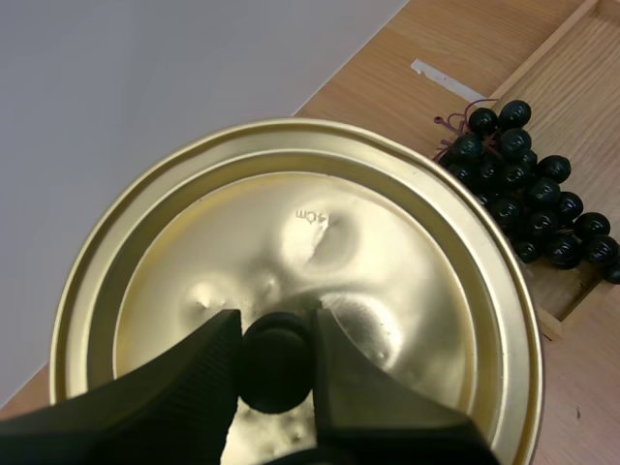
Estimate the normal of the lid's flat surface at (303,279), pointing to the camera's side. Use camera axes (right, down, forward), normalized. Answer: x=-0.11, y=-0.09, z=-0.99
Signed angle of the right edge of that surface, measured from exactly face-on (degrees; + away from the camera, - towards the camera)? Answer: -7
